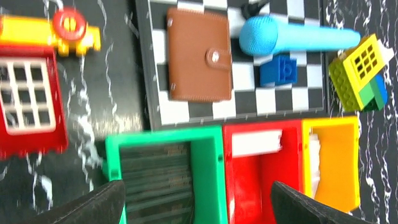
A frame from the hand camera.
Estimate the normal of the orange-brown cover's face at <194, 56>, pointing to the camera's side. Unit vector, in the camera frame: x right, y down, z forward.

[0.40, -0.10, -0.91]

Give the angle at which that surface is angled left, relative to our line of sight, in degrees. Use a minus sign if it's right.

-24

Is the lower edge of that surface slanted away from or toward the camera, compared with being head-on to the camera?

toward the camera

